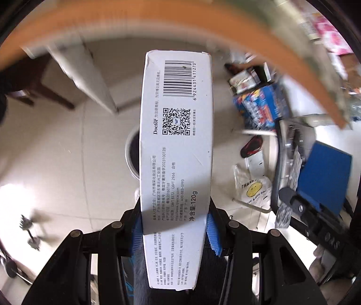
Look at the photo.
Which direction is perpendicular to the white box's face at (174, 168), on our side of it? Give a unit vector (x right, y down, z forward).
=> x=0.05, y=0.04, z=-1.00
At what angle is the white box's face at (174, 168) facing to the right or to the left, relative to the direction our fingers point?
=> 0 deg.
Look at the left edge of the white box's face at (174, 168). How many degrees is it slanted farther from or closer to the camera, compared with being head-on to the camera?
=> 0 deg.
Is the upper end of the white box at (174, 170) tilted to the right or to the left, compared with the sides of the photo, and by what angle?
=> Right by 1 deg.
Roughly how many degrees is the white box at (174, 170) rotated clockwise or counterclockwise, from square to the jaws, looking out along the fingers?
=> CW by 1 deg.
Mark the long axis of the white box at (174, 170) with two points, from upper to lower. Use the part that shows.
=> (176, 49) and (172, 290)
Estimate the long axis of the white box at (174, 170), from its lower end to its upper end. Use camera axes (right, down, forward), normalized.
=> x=0.02, y=-1.00, z=-0.04
